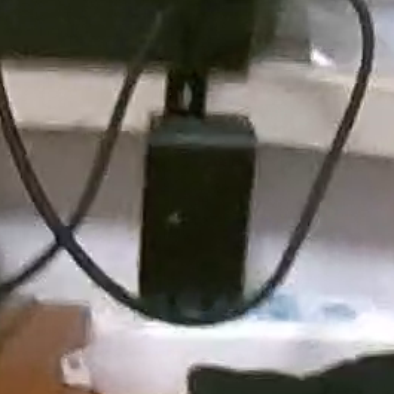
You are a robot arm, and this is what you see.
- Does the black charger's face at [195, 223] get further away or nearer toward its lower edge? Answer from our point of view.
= further away
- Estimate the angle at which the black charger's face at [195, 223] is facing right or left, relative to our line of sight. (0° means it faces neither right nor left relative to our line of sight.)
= 2° right
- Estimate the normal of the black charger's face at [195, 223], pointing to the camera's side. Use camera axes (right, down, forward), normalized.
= x=0.04, y=0.26, z=-0.97
